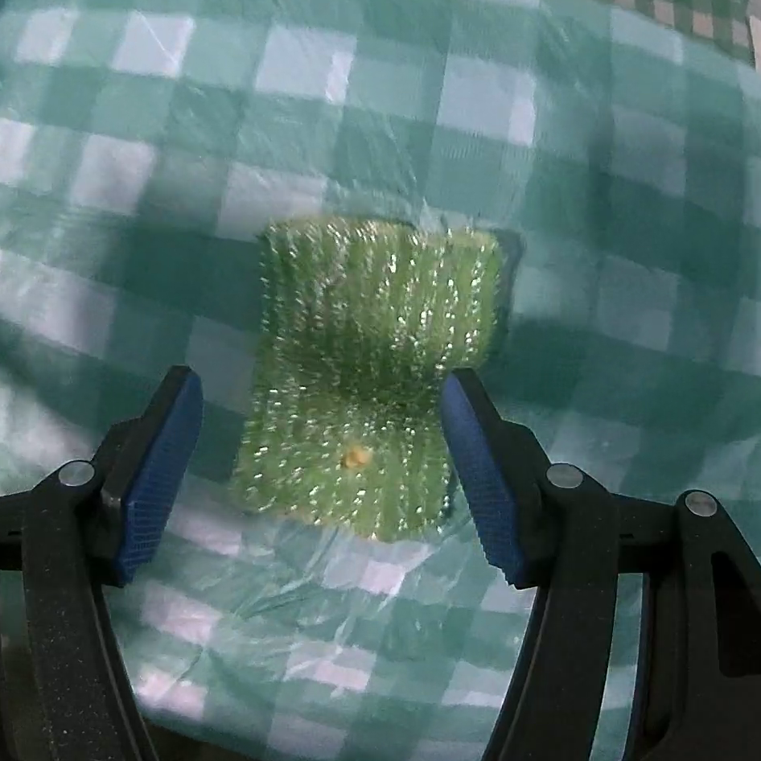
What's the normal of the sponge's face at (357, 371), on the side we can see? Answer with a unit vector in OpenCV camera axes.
[-0.03, 0.08, -1.00]

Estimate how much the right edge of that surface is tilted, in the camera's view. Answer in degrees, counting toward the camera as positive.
5

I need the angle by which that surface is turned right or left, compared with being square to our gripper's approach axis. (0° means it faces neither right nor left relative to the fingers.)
10° left

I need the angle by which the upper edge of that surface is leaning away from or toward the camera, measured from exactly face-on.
4° toward the camera

